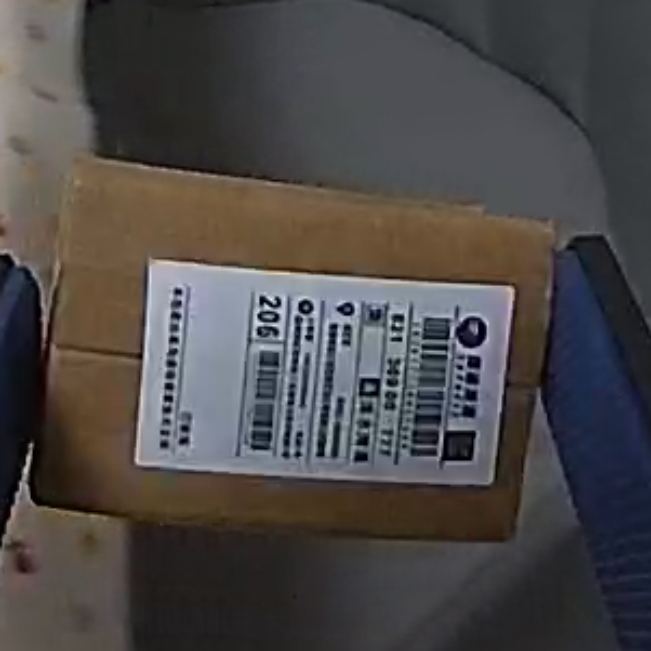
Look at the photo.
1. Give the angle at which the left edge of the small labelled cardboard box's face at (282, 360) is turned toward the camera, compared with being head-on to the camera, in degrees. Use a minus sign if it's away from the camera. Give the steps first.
Normal (right, down, forward): (0.11, 0.04, -0.99)
Result: 4
